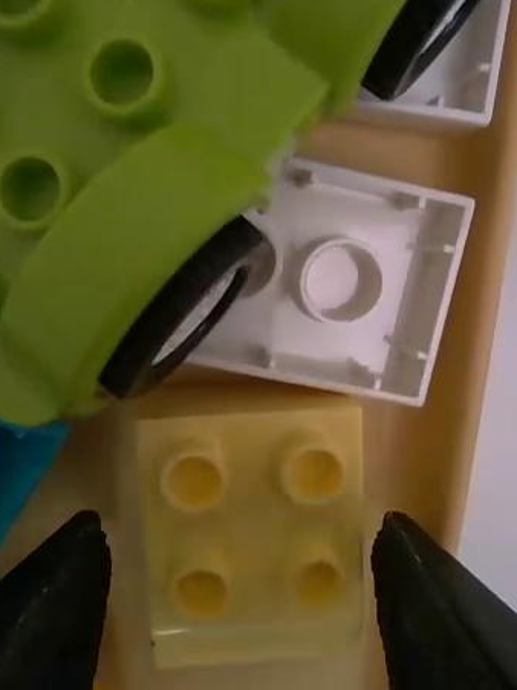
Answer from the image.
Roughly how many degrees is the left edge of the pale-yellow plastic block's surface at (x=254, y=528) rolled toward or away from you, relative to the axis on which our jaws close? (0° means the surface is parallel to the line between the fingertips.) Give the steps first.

Normal (right, down, forward): (0.07, 0.13, -0.99)
Line between the fingertips: (1.00, -0.01, 0.03)
Result: 2 deg toward

